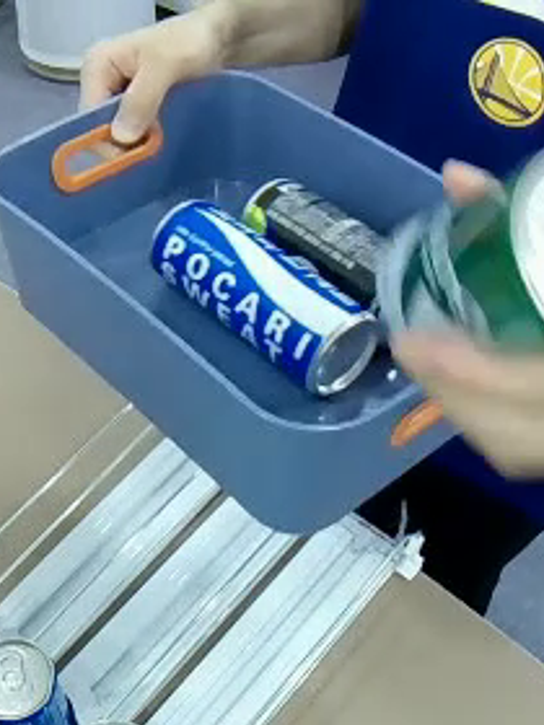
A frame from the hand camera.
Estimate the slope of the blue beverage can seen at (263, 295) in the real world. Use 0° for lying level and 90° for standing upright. 3°
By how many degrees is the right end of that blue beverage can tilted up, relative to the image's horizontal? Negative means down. -36
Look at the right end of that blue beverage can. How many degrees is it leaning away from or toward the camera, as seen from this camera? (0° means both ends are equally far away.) 31° toward
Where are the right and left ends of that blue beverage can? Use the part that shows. (363, 370) and (160, 223)
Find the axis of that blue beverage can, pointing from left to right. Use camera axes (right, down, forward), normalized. (0.70, 0.55, -0.46)
